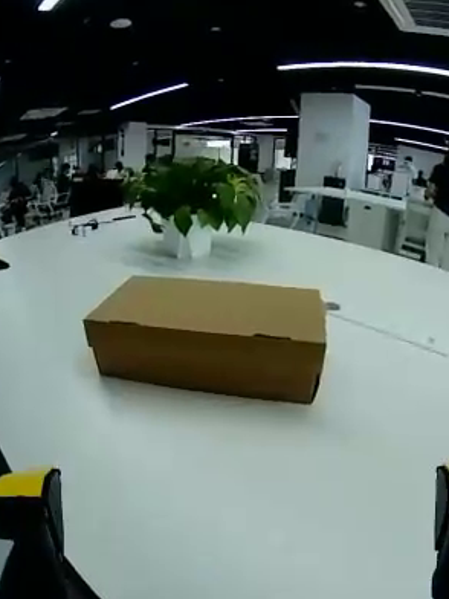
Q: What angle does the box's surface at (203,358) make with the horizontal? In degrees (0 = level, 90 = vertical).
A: 88°.
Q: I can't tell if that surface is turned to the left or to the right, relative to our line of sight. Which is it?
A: Left.
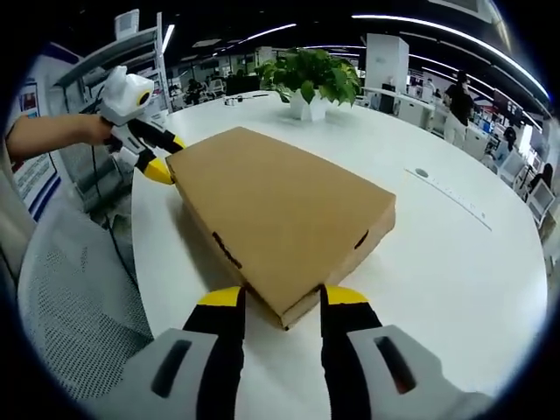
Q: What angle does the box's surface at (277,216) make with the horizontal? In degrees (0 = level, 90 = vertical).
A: 2°.
